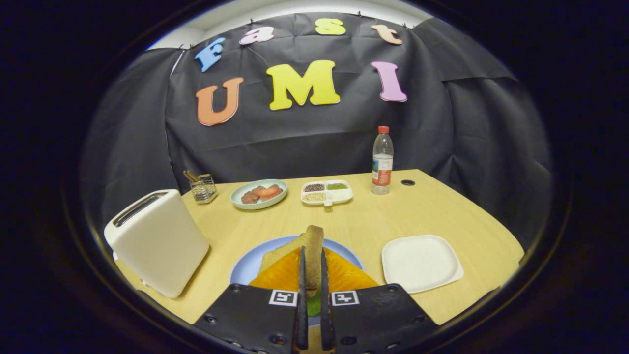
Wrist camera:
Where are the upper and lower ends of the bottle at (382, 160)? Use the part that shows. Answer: (383, 126) and (379, 194)
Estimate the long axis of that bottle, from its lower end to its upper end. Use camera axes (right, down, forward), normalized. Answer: [-0.02, -0.96, -0.27]
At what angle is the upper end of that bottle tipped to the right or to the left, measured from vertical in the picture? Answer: 4° right.
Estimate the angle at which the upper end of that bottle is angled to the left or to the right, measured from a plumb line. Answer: 2° right.
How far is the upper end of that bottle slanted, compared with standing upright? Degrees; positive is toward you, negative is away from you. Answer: -5
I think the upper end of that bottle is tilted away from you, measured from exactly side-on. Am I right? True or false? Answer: False.
